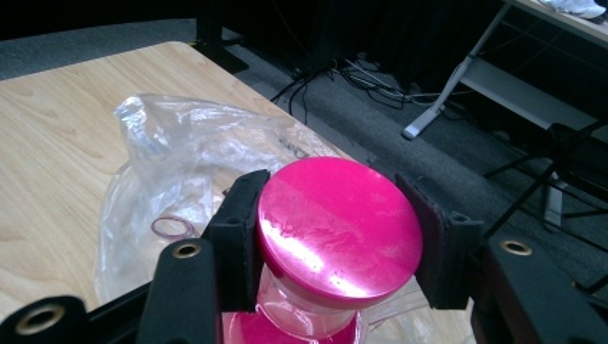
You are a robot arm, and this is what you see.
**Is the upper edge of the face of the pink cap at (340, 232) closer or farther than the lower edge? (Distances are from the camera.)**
farther

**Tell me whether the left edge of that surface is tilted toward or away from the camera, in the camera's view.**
toward the camera

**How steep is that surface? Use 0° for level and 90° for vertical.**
8 degrees

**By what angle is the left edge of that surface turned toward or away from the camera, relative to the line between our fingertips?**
7 degrees toward the camera

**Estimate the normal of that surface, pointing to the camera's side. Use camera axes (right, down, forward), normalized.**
(0.14, -0.65, -0.75)

